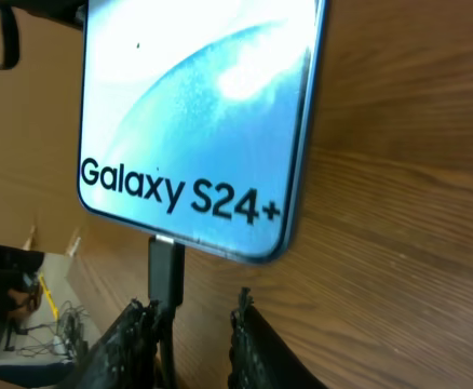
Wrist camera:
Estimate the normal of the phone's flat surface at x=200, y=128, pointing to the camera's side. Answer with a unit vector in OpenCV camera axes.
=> [-0.44, 0.06, -0.90]
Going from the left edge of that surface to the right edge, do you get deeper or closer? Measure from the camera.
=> closer
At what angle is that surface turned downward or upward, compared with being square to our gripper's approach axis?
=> 20° upward
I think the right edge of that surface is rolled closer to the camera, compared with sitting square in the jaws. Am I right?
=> yes
